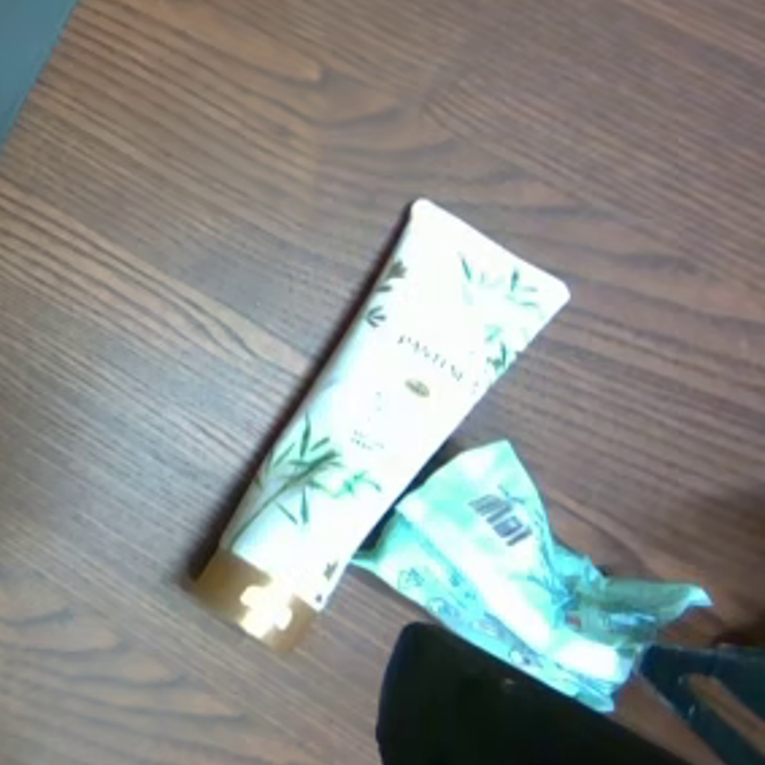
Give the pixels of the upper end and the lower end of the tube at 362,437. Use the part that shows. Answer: 504,234 and 231,621
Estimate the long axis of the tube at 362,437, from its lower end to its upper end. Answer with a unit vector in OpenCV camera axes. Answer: x=0.50, y=-0.79, z=0.37
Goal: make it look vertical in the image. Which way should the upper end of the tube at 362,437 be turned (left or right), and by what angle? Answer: turn it 35 degrees left
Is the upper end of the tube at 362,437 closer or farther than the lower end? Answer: farther
